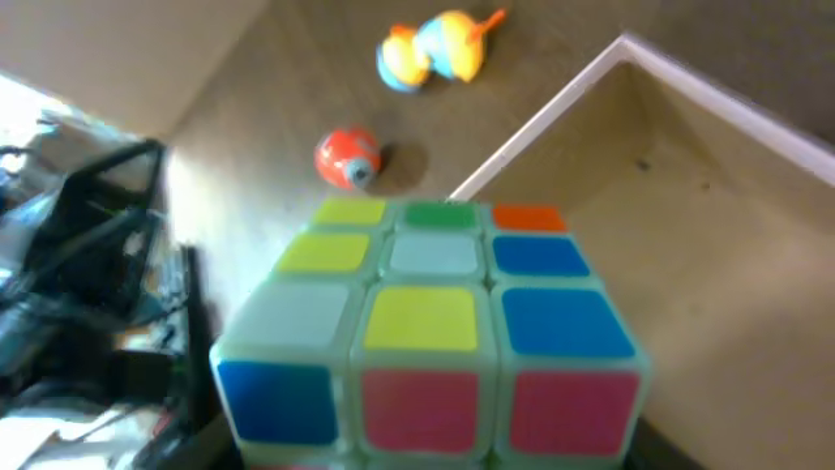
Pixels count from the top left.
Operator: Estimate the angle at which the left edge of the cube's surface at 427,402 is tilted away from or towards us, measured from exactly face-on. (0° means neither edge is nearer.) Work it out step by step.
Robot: Normal (right, down, forward): [-0.04, 0.38, -0.92]
Result: 2° away from us
